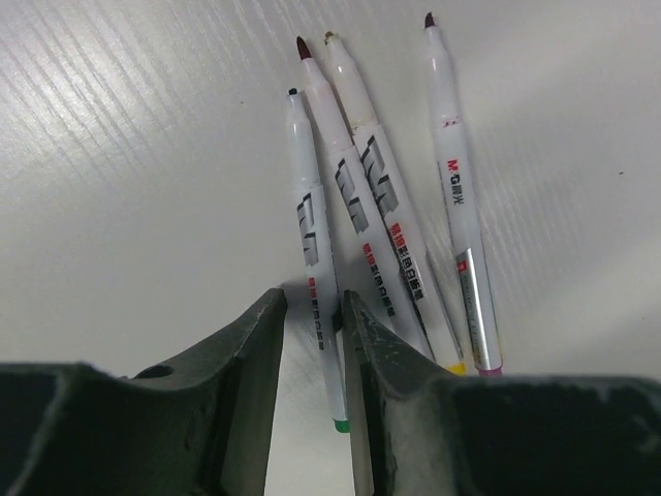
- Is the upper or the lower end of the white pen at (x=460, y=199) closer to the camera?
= Upper.
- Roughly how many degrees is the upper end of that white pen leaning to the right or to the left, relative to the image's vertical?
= Left by 10 deg.
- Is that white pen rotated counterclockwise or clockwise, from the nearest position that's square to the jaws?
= CCW.
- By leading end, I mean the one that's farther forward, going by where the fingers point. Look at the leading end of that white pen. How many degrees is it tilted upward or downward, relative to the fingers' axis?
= Up by 57 deg.
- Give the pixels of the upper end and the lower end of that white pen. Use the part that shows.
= (x=427, y=13) and (x=490, y=375)
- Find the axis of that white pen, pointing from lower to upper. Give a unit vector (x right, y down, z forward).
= [-0.26, -0.93, -0.28]
